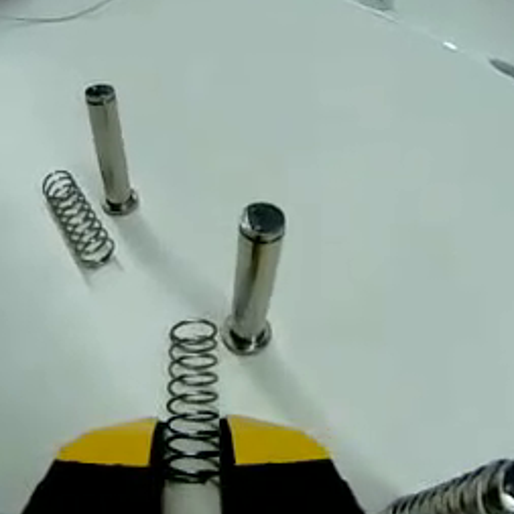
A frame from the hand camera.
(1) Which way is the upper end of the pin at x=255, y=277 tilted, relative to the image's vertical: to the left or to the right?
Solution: right
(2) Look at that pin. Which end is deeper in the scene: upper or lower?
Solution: lower
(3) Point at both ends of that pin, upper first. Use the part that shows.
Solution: x=265, y=202 and x=243, y=353
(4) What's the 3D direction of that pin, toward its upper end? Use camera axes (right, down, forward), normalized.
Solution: (0.09, -0.64, -0.76)
